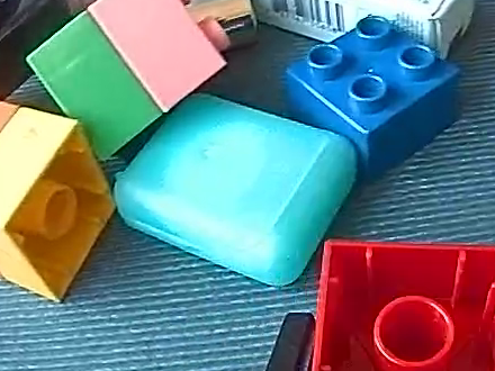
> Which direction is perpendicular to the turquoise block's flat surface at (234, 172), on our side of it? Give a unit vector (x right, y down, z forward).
[-0.20, -0.59, -0.79]
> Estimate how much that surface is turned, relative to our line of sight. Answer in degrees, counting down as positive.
-38
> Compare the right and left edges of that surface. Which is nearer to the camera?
right
